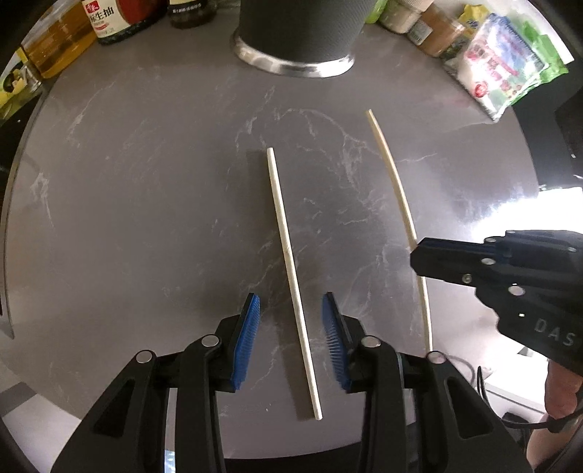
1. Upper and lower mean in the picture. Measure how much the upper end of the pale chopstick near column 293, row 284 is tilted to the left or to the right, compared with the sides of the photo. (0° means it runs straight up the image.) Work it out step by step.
Ends: upper column 269, row 147; lower column 319, row 419
Result: Left by 10°.
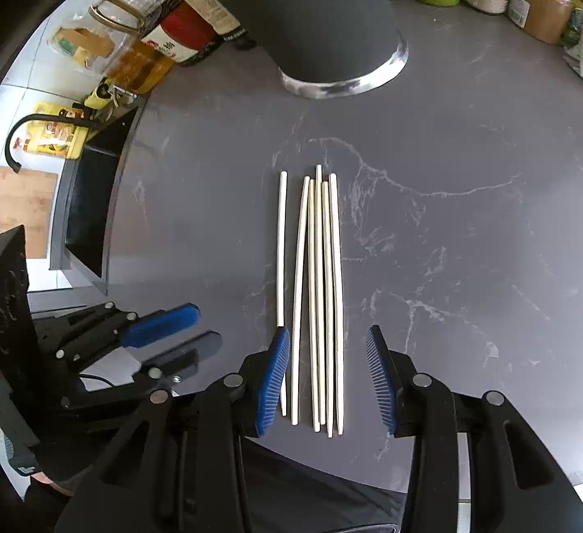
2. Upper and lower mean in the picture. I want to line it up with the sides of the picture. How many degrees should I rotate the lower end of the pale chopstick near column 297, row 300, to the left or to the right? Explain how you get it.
Ends: lower column 294, row 424; upper column 306, row 176
Result: Turn it right by 3°.
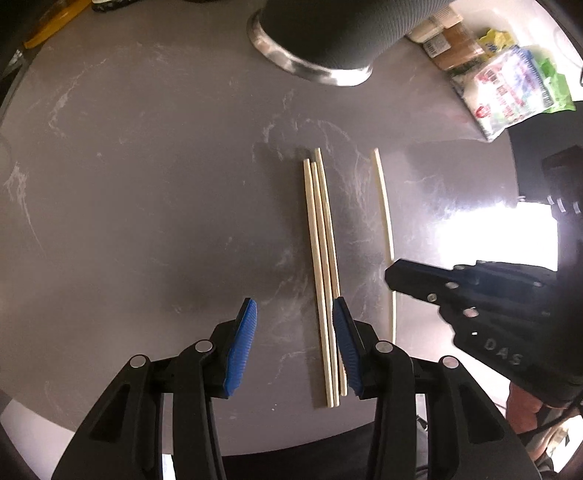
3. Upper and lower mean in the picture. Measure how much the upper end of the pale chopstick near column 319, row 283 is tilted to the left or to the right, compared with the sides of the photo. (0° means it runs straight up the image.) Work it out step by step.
Ends: upper column 304, row 159; lower column 330, row 407
Result: Left by 6°.
